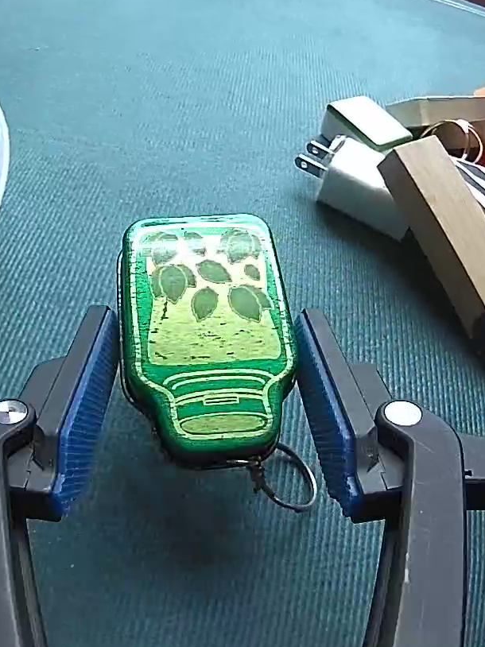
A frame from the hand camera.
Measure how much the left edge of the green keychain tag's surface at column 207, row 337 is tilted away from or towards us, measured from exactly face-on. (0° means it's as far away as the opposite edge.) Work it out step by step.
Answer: Normal (right, down, forward): (0.13, -0.40, -0.91)
Result: 4 degrees towards
